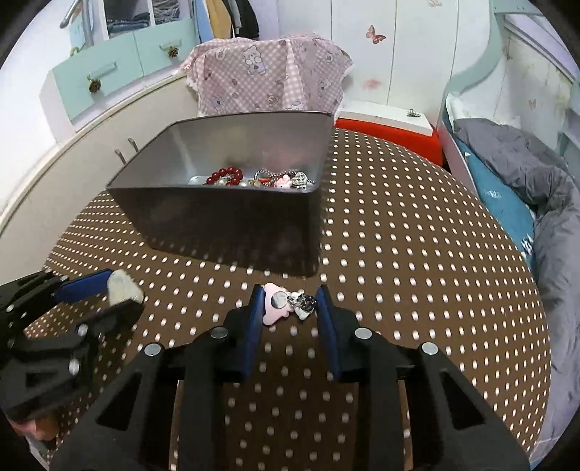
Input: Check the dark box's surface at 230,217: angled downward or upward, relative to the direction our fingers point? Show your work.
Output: Normal (right, down, forward): (-0.19, 0.77, -0.61)
Fingers: (-0.01, -0.25, 0.97)
Result: Downward
